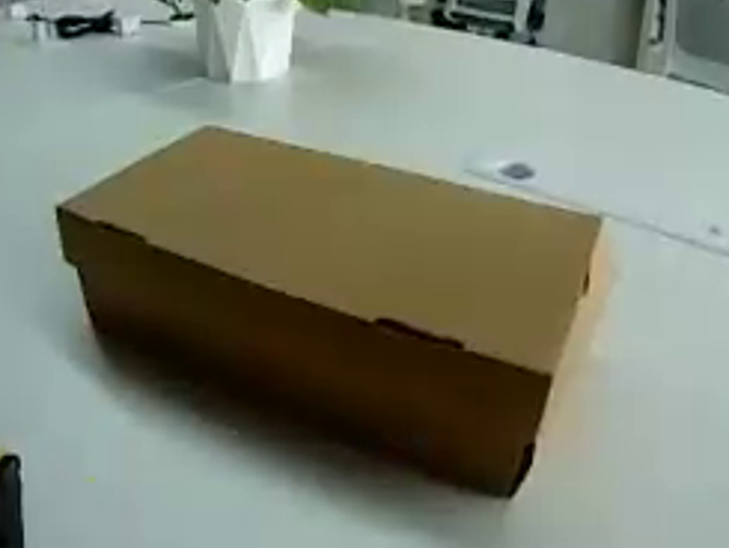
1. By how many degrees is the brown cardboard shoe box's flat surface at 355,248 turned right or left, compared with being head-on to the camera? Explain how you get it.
Normal (right, down, forward): x=0.03, y=-0.82, z=-0.57
Result: Right by 2°
